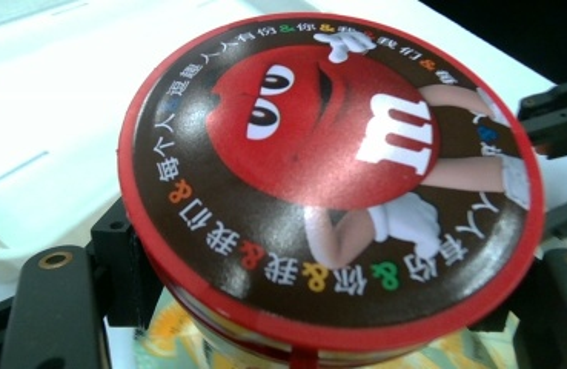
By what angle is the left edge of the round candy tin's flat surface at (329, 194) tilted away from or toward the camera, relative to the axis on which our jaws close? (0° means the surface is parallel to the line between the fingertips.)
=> 1° toward
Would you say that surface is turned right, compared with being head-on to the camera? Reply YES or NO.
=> YES
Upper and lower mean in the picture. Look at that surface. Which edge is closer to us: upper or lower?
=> lower
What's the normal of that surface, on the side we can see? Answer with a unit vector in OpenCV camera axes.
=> [0.09, -0.51, -0.86]
